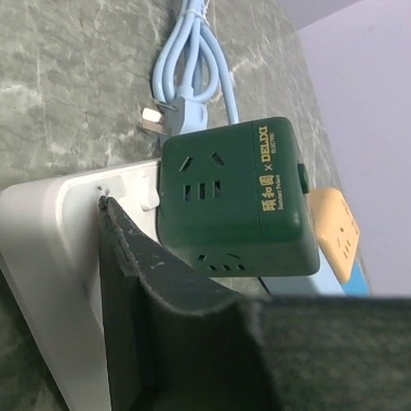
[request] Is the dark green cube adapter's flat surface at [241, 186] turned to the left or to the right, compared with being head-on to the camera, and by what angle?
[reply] 5 degrees left
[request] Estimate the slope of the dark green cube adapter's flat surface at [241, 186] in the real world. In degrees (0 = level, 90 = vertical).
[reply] 70 degrees
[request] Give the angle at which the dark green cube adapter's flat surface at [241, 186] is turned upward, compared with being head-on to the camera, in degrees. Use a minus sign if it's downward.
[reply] 22
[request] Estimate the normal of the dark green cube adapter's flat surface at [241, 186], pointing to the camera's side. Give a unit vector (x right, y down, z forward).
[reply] x=-0.15, y=-0.34, z=-0.93
